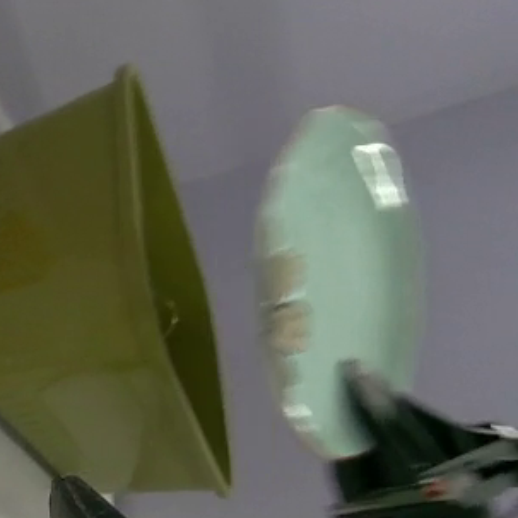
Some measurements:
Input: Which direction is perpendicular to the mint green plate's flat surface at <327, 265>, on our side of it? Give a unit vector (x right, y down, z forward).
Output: (0.89, -0.04, -0.46)
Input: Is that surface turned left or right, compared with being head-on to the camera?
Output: Right
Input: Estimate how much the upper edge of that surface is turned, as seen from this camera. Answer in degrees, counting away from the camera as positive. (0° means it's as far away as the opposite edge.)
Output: 4
